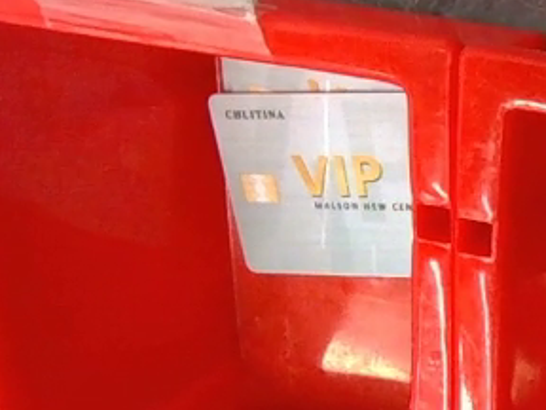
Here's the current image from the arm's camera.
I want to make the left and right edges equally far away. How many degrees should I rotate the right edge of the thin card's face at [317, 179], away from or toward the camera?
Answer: Turn it away from the camera by 34°.
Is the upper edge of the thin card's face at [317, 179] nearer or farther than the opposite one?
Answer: Nearer.
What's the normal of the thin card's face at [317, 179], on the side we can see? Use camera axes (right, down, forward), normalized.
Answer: (-0.56, 0.32, -0.76)
